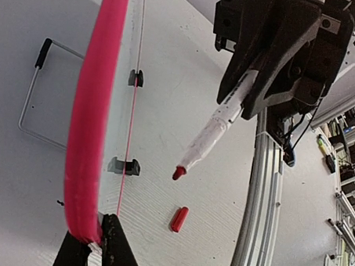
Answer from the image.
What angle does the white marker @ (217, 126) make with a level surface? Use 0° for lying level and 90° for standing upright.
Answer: 17°
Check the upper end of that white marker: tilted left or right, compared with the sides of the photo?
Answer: right
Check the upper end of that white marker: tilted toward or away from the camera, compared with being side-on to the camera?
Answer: away from the camera
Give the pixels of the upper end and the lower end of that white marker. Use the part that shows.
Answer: (256, 70) and (174, 179)
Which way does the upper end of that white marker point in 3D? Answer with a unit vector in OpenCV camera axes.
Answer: x=0.58, y=-0.65, z=0.49
